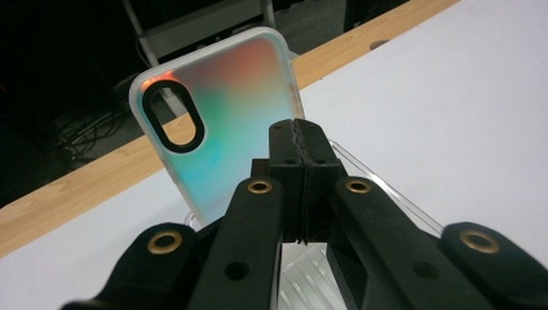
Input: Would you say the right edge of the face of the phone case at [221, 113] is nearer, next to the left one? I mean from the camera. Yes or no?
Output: No
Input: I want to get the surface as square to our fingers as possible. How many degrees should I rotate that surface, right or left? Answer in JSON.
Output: {"turn": "left", "degrees": 32}
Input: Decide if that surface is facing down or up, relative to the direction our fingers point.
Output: Down
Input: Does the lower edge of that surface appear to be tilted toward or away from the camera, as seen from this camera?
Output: Away
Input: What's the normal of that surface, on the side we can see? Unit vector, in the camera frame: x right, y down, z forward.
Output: (0.52, 0.40, -0.75)
